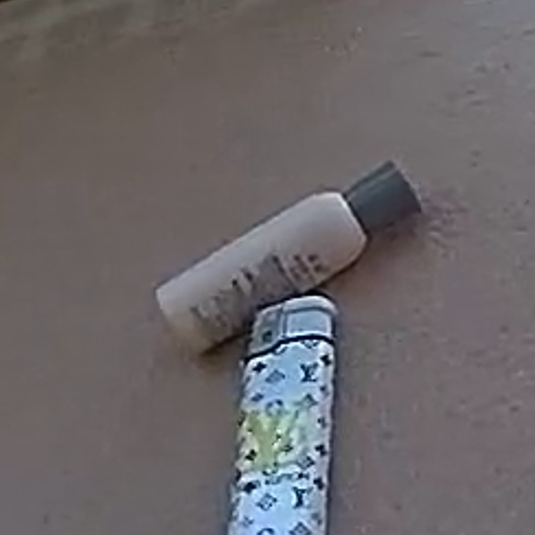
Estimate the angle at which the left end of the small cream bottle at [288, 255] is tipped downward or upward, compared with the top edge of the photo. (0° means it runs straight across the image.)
30° downward
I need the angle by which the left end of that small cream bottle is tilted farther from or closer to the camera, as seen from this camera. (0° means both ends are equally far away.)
2° closer to the camera
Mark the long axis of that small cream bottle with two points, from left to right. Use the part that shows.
[166, 325] and [410, 185]
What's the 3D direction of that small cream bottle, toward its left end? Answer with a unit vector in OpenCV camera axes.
x=-0.87, y=0.50, z=-0.02
